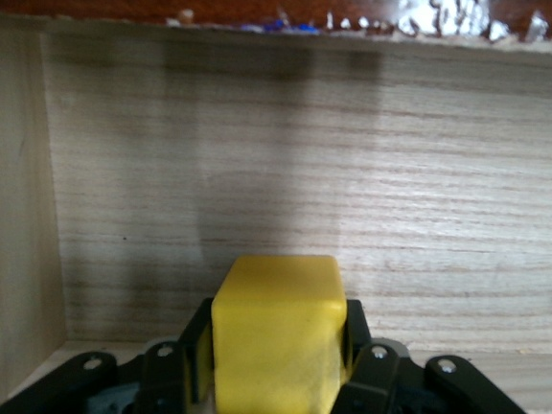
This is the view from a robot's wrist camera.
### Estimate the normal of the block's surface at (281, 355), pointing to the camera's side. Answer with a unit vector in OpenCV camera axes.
(-0.05, 0.20, -0.98)

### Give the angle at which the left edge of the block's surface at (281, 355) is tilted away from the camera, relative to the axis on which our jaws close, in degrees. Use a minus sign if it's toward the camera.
-2

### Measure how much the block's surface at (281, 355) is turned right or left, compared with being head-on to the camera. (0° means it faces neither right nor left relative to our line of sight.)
2° left.

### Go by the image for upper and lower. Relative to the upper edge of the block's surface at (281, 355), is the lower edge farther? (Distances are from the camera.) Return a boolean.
True

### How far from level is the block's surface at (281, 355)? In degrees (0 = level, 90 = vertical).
2°.

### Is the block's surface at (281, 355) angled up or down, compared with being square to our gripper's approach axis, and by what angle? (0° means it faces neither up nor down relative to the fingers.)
1° down.

